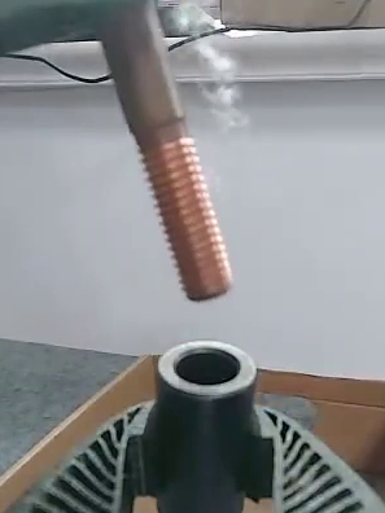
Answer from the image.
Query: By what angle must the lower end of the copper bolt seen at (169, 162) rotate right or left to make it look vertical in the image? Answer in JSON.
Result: {"turn": "left", "degrees": 17}
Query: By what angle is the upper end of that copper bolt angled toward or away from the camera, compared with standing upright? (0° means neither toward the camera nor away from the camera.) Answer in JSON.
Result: {"direction": "away", "degrees": 3}
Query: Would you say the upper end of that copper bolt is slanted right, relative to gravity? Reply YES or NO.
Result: NO
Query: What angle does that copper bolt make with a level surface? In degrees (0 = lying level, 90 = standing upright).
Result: 76°
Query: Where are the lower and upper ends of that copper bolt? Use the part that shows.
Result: (210, 298) and (121, 4)
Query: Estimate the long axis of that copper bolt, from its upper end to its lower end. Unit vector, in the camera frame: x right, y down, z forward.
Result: [0.28, 0.94, 0.20]
